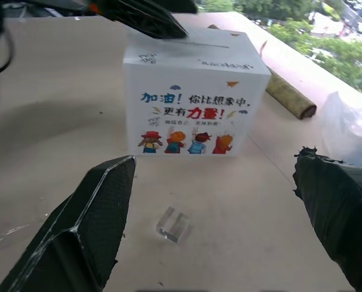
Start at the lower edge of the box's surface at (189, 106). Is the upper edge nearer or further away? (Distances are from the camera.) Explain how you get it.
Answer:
Normal (right, down, forward): x=0.04, y=0.65, z=-0.75
Result: Nearer.
